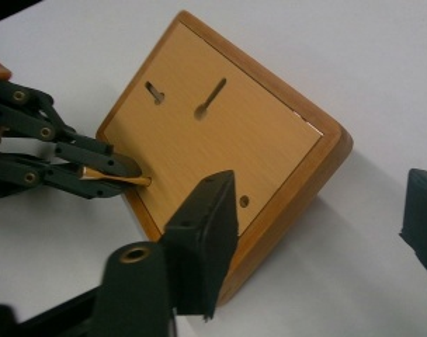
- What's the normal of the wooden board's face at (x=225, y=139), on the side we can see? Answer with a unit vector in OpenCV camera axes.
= x=-0.68, y=-0.17, z=-0.71
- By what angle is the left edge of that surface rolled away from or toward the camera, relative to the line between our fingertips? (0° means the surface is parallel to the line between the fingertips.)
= away from the camera by 29 degrees
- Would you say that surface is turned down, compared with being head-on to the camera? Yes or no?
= no
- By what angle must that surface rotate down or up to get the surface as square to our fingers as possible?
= turn it down by 29 degrees
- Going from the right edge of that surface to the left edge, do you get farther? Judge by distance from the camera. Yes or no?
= yes
